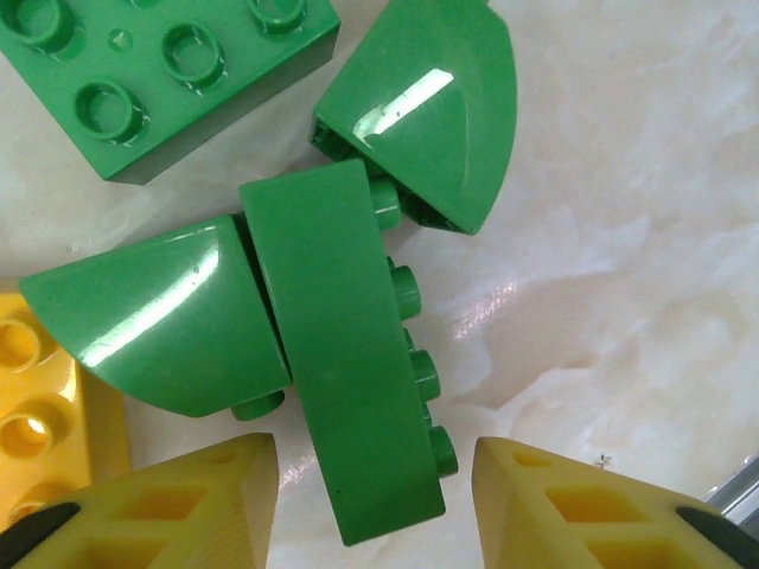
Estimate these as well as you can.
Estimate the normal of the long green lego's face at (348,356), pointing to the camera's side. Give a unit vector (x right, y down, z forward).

(0.16, 0.17, -0.97)

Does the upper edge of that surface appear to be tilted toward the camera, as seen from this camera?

yes

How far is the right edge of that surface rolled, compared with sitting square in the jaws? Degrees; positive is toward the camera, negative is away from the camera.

-9

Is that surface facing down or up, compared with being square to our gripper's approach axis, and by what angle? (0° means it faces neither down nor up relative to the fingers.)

up by 16°

